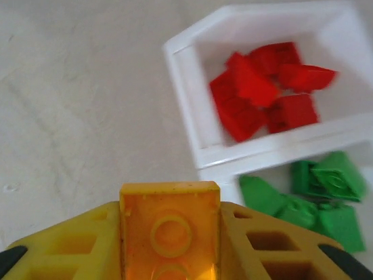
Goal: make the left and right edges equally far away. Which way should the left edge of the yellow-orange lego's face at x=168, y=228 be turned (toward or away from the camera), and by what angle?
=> turn it 2 degrees away from the camera
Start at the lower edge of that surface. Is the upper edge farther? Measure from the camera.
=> no
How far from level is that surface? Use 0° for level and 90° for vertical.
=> 23 degrees
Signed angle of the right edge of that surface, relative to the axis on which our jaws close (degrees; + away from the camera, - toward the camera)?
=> 3
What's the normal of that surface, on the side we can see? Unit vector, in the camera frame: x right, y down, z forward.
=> [0.10, 0.14, -0.99]
